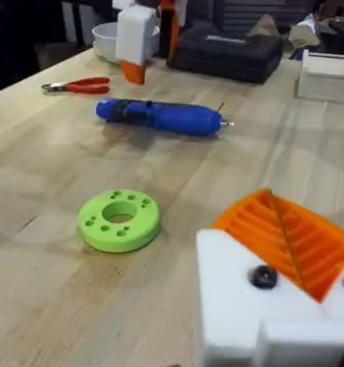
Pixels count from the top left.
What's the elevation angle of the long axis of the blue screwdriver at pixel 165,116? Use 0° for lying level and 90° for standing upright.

2 degrees

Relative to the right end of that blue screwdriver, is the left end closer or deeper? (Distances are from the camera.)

deeper

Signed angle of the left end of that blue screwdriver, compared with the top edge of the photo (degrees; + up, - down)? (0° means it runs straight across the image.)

8

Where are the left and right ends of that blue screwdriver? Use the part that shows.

96,107 and 232,125

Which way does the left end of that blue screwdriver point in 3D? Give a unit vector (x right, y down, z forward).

(-0.94, -0.17, 0.28)

